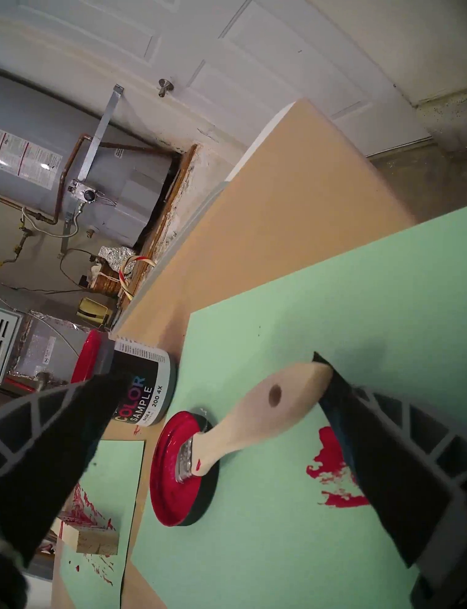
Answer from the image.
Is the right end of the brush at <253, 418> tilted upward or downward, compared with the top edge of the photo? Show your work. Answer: Ends: right <329, 365>; left <171, 472>
Result: upward
